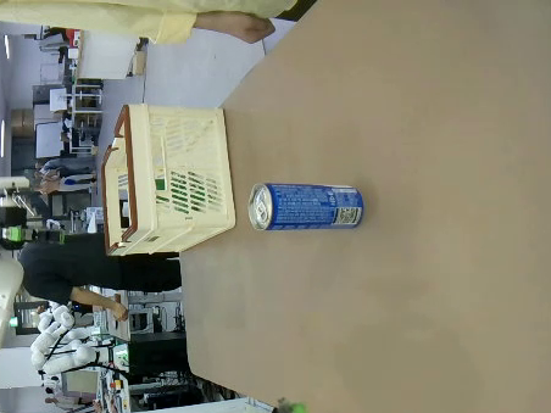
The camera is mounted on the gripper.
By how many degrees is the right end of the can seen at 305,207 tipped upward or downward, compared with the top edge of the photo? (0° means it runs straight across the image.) 3 degrees down.
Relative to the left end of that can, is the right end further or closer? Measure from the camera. Further.
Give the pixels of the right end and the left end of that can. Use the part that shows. 362,211 and 249,204
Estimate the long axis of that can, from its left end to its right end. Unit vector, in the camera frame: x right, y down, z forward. (0.92, 0.03, 0.40)
